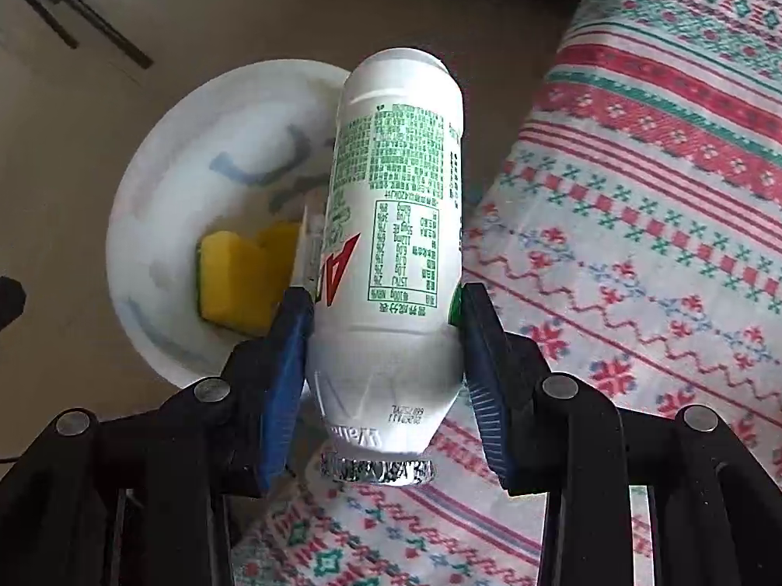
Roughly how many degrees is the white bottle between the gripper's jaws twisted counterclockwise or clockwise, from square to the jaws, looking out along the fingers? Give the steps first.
Ends: upper (400, 48); lower (381, 484)
Axis, lower to upper (right, down, forward): [0.04, -0.99, 0.13]
Fingers: [-0.01, -0.48, 0.88]
Result: 3 degrees CW
